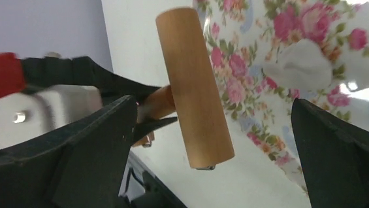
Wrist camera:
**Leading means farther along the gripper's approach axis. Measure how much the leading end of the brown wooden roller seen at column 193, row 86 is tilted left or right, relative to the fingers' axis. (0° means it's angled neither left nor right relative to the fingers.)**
17 degrees left

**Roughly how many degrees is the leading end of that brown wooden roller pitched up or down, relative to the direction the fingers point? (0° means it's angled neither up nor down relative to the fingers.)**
29 degrees up

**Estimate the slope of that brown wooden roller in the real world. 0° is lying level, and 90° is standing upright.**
5 degrees

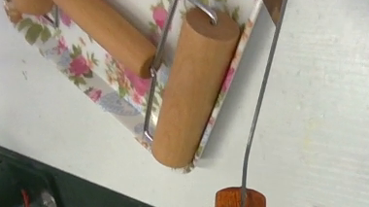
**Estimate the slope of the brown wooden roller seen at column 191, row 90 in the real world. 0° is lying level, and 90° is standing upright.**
1 degree

